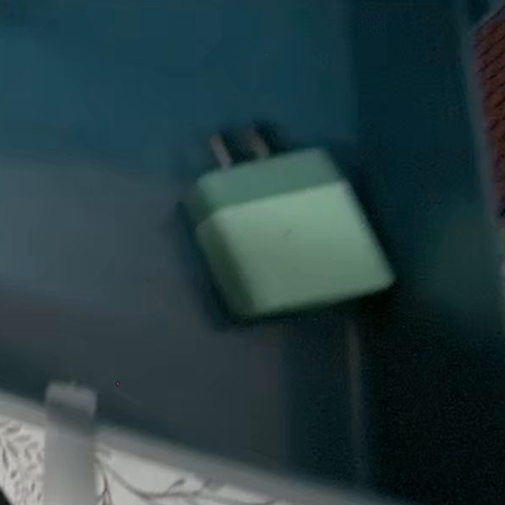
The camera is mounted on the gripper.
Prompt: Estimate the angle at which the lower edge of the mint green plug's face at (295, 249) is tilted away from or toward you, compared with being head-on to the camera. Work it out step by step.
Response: Normal (right, down, forward): [0.29, -0.01, -0.96]
Result: 1° toward me

